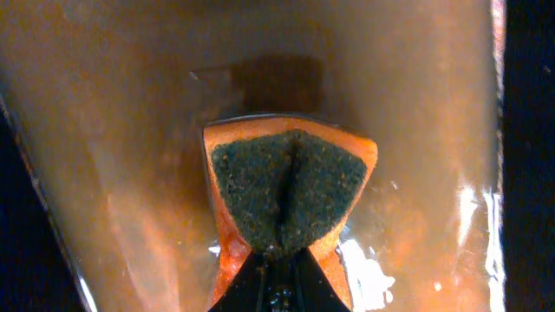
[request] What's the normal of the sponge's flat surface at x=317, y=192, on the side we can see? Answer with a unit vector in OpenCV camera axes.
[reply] [-0.01, 0.07, -1.00]
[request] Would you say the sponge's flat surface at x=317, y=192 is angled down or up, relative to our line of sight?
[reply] Down
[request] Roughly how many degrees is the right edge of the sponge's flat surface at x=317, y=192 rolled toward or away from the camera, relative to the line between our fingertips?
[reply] 0°
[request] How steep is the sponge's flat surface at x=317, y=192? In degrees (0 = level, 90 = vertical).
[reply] 9°
